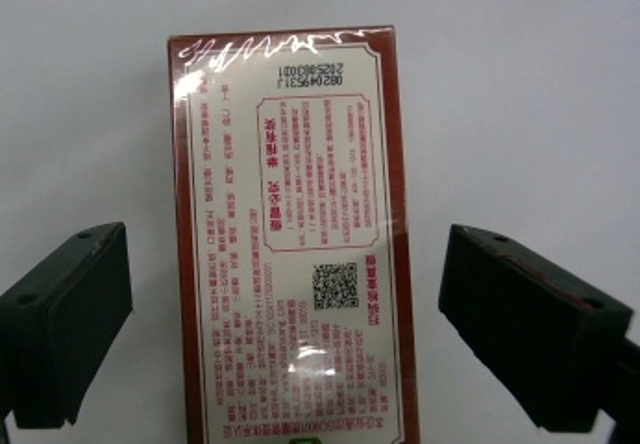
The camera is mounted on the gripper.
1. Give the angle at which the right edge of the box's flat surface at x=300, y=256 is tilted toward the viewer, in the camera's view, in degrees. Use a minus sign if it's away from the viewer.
-8
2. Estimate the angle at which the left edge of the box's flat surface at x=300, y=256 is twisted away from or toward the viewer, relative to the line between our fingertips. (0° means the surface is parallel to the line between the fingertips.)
0°.
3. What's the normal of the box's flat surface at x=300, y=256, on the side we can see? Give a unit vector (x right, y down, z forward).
(0.18, 0.00, -0.98)
